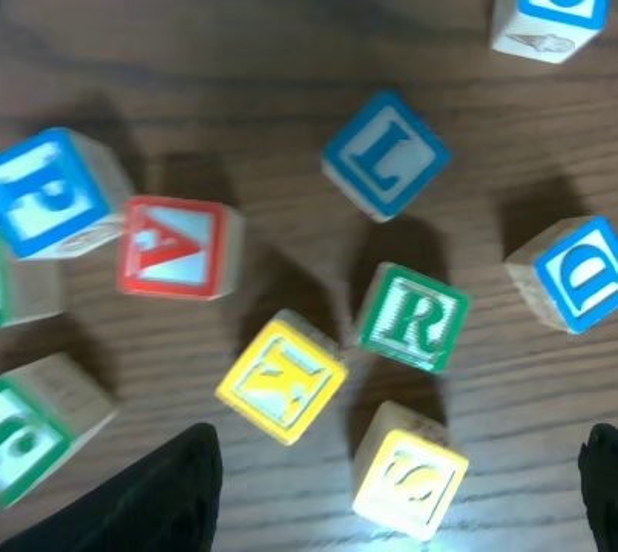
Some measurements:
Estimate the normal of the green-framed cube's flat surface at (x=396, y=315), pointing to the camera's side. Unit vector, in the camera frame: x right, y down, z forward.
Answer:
(-0.05, 0.05, -1.00)
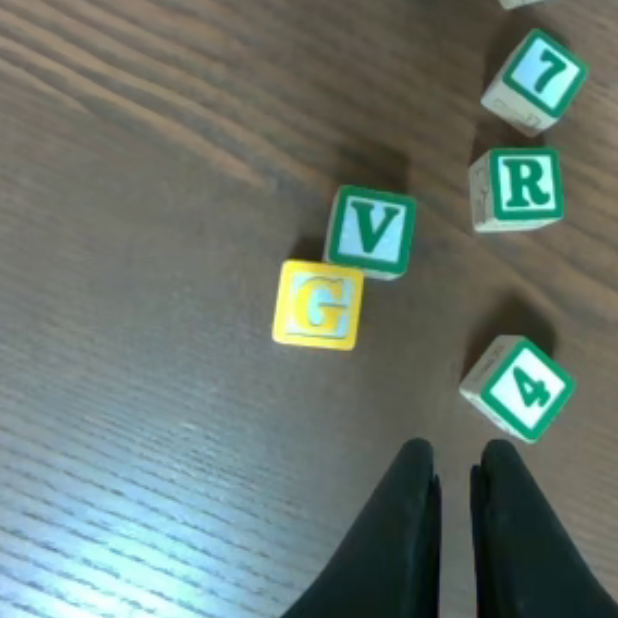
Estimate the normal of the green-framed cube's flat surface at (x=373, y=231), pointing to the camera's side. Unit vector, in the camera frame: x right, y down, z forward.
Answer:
(0.03, -0.03, -1.00)
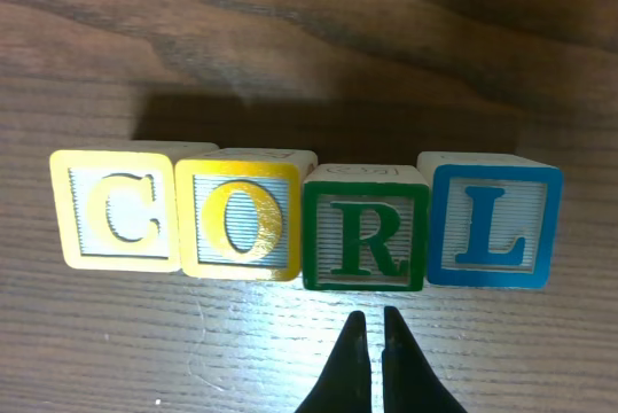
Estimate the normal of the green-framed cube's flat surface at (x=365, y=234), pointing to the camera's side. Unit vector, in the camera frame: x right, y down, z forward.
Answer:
(-0.17, 0.23, -0.96)
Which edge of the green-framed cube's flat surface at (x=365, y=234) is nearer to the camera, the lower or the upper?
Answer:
Upper.
